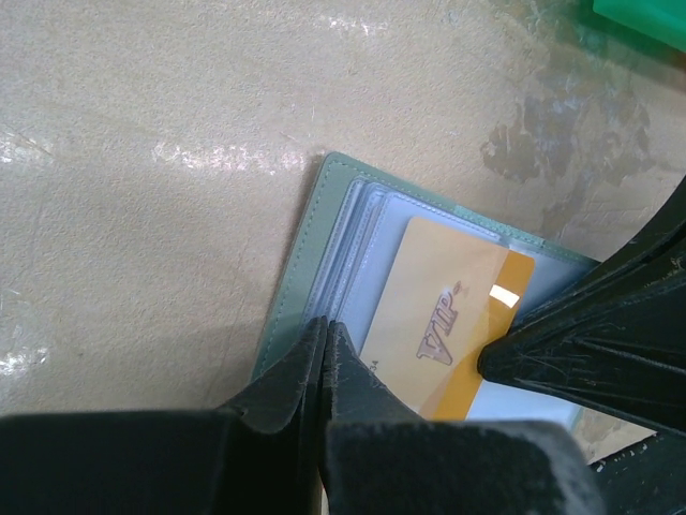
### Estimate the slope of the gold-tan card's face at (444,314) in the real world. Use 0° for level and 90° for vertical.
15°

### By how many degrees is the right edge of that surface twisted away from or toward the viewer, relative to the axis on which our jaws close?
Away by 11°

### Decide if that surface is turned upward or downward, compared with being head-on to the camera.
Down

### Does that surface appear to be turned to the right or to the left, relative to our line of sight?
Right

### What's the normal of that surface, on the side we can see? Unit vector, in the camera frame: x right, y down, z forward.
[0.18, 0.13, -0.97]

